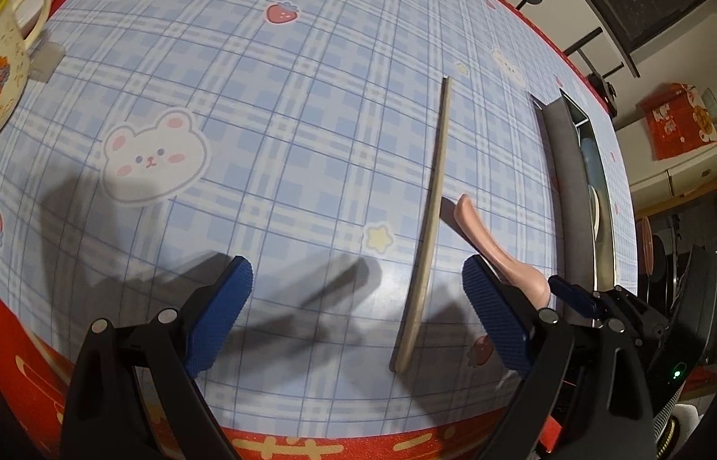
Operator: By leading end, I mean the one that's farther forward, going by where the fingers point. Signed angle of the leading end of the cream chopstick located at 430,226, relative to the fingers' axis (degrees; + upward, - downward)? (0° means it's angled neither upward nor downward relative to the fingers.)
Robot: 50
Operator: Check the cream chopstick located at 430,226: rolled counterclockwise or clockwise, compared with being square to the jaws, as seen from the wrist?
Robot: Clockwise.
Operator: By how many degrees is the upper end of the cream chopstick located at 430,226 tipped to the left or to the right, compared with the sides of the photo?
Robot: 9° to the right.
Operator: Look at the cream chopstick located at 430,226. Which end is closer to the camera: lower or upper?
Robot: The lower end.
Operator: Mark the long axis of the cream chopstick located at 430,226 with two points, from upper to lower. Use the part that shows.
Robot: 445,77 and 399,373
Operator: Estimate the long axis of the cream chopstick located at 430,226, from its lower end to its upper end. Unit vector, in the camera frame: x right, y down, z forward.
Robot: (0.23, -0.94, 0.26)
